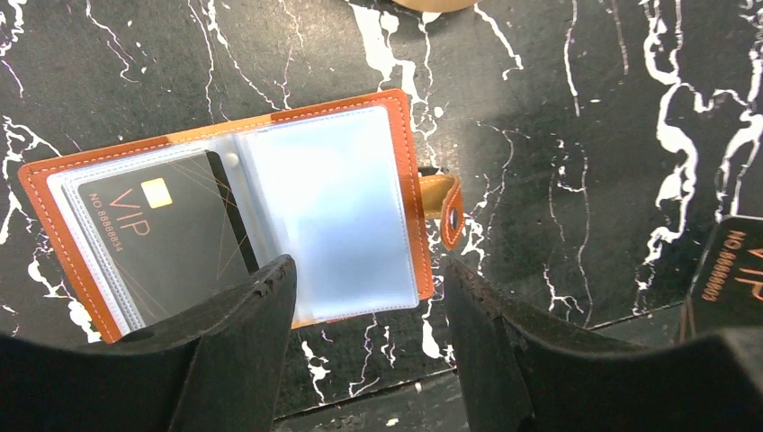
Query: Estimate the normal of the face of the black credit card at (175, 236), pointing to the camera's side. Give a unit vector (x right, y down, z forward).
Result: (0.20, 0.32, -0.93)
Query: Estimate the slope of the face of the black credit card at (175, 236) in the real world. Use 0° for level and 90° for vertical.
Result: 1 deg
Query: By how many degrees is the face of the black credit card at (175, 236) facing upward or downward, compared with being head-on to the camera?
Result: 22 deg down
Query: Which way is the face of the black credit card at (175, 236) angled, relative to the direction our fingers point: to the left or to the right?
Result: Right
